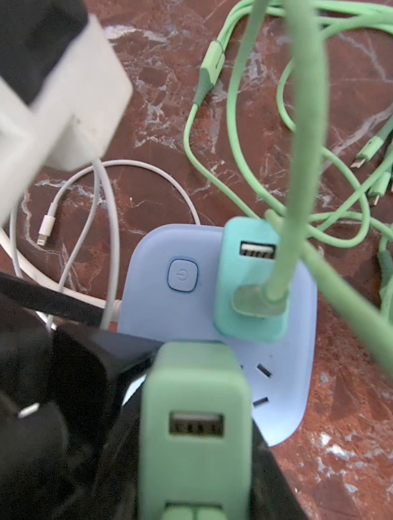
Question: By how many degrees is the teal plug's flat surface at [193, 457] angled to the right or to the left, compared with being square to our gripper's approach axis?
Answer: 6 deg left

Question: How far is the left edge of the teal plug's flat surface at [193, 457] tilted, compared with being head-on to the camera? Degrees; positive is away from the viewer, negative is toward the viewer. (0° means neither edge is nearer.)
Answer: 4

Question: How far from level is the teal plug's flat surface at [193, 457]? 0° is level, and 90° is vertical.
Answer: 7 deg

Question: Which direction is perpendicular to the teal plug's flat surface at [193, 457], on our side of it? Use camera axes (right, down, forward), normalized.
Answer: x=-0.06, y=-0.05, z=-1.00

